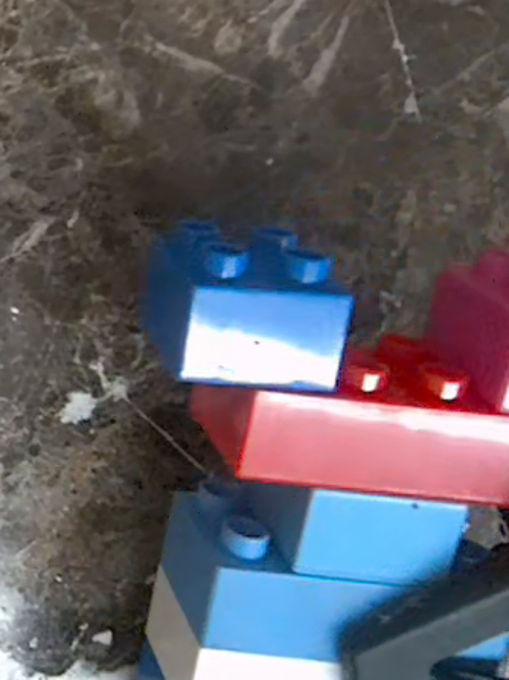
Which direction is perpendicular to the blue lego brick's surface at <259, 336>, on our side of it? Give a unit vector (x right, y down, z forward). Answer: x=0.32, y=0.30, z=-0.90
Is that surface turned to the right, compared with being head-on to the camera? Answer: Yes
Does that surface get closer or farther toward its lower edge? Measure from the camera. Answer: Farther
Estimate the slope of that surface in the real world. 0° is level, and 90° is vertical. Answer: 26°
